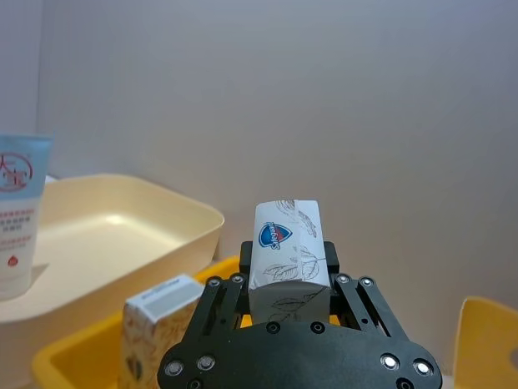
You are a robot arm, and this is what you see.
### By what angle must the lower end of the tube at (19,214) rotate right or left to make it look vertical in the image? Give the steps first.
Ends: lower (12,298); upper (25,134)
Result: Turn it right by 4 degrees

